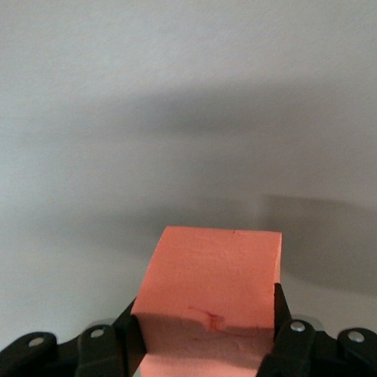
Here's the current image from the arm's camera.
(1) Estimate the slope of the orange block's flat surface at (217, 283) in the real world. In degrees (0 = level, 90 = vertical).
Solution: 81°
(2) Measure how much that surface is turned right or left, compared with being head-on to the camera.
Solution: Left by 5°
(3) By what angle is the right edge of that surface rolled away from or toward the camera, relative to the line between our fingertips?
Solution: Toward by 2°
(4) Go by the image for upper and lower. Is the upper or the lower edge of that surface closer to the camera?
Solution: Lower
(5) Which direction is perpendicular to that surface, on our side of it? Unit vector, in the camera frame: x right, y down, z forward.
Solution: (-0.11, -0.85, -0.52)
